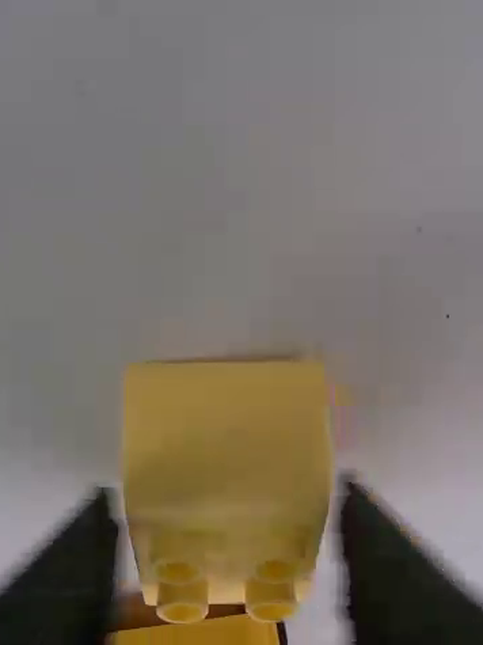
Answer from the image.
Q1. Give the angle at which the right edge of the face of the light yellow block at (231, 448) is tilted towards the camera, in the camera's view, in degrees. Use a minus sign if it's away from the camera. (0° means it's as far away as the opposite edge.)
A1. -4

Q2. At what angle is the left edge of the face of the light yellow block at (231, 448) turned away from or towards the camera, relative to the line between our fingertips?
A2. towards by 3 degrees

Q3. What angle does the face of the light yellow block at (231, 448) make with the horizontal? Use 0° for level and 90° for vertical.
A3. 58 degrees

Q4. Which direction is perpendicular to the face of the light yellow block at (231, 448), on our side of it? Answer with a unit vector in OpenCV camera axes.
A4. x=0.09, y=-0.31, z=-0.95

